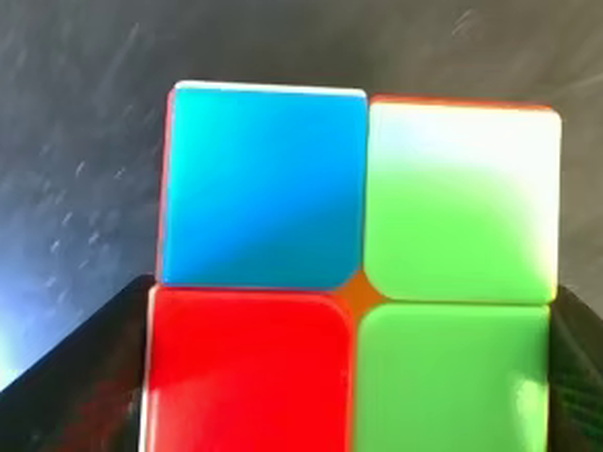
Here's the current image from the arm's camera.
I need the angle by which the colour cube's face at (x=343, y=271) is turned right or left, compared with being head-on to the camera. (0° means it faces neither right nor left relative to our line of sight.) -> 7° right
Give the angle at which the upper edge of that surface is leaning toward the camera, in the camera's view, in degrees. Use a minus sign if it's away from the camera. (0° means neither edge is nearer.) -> 8
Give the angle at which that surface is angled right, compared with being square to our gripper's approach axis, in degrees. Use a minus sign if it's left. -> 9
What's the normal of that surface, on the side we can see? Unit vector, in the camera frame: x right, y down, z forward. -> (0.05, 0.07, -1.00)
